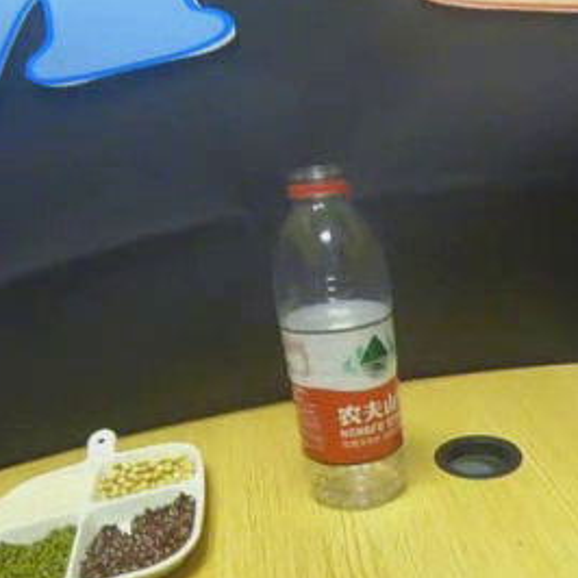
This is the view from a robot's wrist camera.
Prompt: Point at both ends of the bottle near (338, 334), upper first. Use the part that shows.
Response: (319, 165) and (354, 508)

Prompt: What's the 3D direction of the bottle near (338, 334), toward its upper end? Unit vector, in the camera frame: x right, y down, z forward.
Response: (-0.11, -0.99, 0.01)

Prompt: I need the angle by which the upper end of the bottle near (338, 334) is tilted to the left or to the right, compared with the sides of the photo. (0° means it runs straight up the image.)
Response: 6° to the left.

